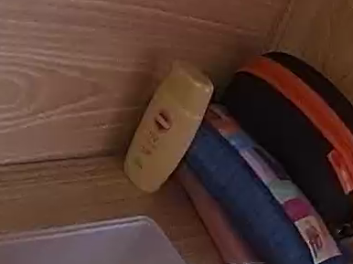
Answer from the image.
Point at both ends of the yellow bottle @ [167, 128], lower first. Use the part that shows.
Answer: [138, 187] and [194, 67]
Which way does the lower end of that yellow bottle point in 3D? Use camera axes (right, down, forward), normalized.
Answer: x=-0.43, y=0.81, z=0.39
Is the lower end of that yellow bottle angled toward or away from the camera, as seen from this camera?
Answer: Away
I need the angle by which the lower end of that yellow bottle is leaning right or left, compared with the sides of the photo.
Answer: 25° left
